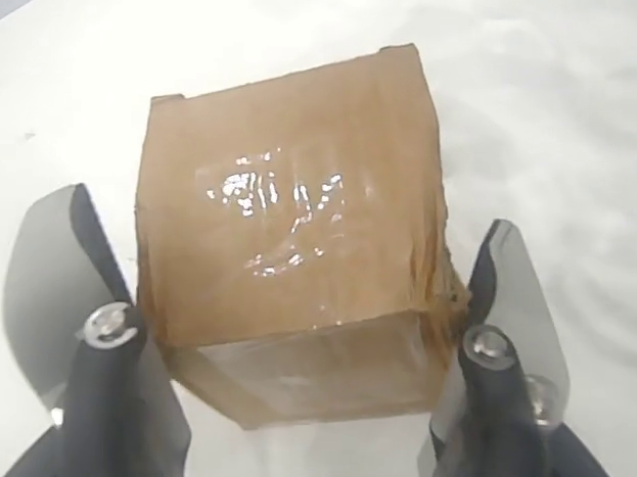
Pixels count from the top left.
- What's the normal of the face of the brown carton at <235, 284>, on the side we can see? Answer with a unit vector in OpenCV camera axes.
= x=-0.15, y=-0.33, z=-0.93
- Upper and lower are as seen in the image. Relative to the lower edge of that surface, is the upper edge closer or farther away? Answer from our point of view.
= farther away
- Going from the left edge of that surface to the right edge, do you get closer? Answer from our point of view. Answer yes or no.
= yes
